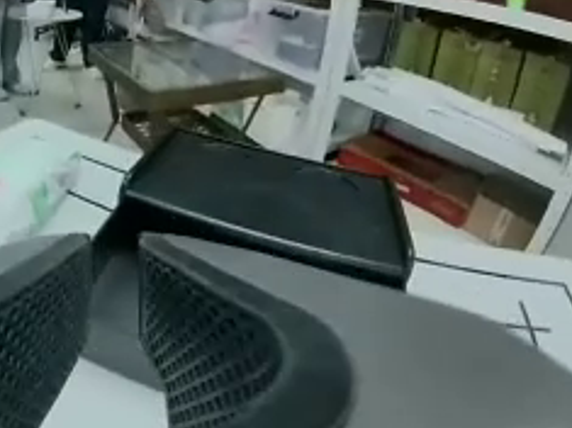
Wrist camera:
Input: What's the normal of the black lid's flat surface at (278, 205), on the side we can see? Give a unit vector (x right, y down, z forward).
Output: x=0.25, y=-0.75, z=-0.61
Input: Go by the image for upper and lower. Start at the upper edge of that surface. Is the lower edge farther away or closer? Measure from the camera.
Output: Closer
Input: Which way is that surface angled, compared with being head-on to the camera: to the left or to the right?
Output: Right
